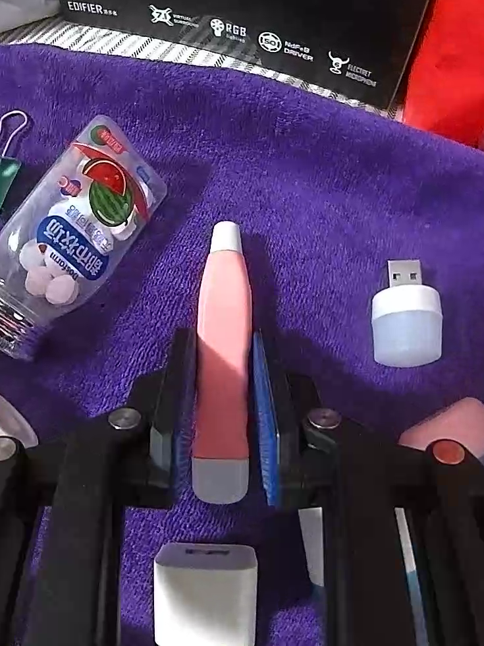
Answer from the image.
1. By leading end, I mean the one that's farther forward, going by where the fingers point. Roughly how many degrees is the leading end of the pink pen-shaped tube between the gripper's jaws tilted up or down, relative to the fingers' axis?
47 degrees up
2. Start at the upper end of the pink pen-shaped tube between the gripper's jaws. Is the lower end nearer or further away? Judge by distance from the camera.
nearer
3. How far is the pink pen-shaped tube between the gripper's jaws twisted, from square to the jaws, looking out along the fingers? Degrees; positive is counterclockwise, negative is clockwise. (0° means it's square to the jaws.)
-3
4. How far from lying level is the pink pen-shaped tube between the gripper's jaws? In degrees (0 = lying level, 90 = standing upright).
1 degree
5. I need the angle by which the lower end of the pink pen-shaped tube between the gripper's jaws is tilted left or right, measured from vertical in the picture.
2 degrees left
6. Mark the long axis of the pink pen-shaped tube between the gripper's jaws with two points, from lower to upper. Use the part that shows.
(x=217, y=504) and (x=228, y=221)
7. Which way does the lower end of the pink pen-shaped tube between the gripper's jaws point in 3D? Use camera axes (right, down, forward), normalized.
x=-0.02, y=0.96, z=-0.27
